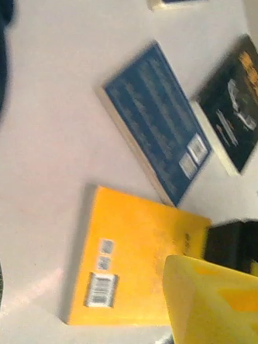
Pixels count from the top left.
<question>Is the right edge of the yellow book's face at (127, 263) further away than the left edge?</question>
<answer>yes</answer>
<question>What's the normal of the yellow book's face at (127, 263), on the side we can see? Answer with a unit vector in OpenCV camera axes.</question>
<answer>(0.68, 0.01, -0.73)</answer>
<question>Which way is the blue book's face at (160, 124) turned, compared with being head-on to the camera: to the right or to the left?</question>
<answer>right</answer>
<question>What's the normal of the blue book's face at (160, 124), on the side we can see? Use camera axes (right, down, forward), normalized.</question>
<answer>(0.70, -0.05, -0.71)</answer>
